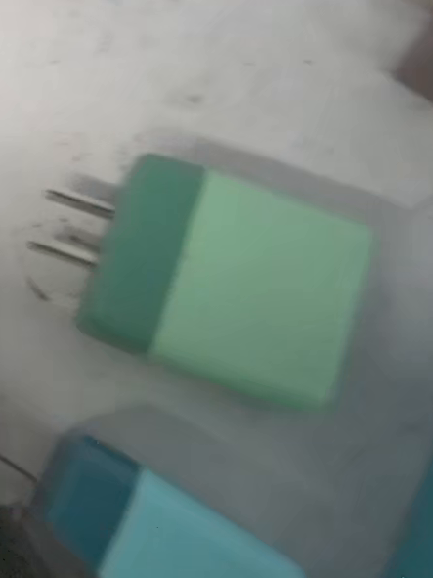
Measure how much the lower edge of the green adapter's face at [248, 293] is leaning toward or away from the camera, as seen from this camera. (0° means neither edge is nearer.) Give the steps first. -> Normal (right, down, forward): [0.29, -0.08, -0.95]
Result: 5 deg toward
